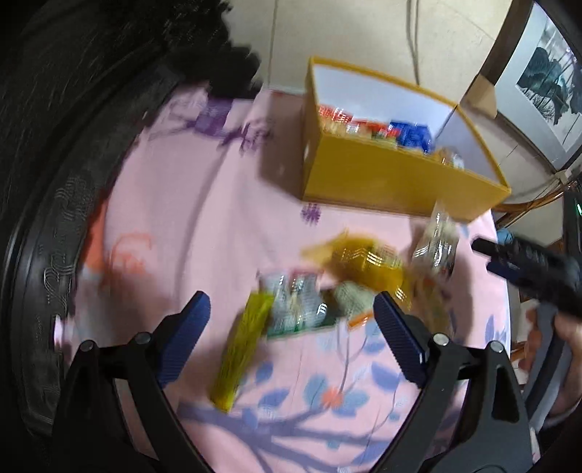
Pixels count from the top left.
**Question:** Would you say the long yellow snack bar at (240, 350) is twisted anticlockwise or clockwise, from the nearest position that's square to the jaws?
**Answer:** clockwise

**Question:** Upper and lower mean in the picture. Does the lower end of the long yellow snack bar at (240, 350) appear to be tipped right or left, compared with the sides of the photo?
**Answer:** left

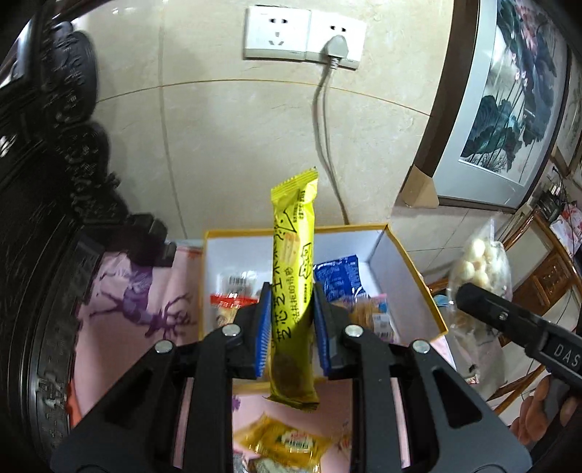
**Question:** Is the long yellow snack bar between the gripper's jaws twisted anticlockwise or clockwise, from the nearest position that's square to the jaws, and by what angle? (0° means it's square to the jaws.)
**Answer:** 0 degrees

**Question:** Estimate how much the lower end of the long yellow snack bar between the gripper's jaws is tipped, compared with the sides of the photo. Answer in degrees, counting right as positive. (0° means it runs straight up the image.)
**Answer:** 0

